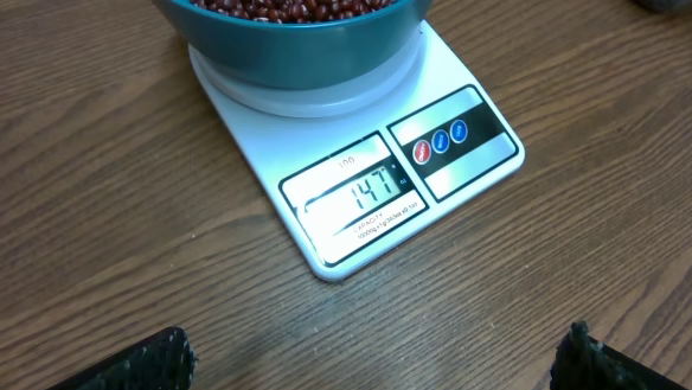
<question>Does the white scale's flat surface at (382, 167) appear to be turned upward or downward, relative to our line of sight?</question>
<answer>Up</answer>
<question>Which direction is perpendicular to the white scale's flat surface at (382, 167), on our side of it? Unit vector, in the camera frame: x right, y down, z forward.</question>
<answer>[0.06, -0.32, -0.95]</answer>
